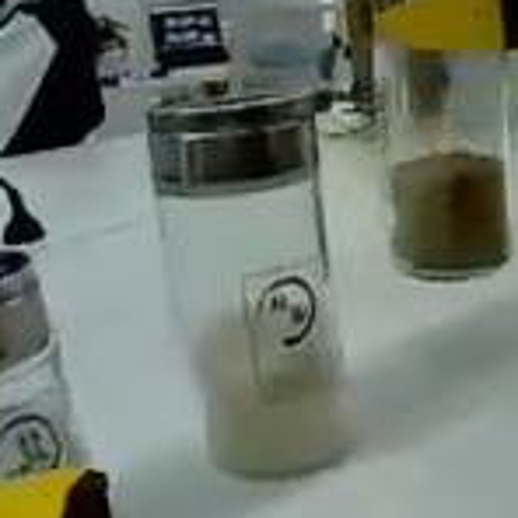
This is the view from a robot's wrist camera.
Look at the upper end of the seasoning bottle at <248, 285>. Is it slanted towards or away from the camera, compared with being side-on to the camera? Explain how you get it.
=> Ends: upper <219, 92>; lower <290, 474>
Axis, lower to upper (right, down, forward): [-0.16, -0.96, -0.23]
Result: towards
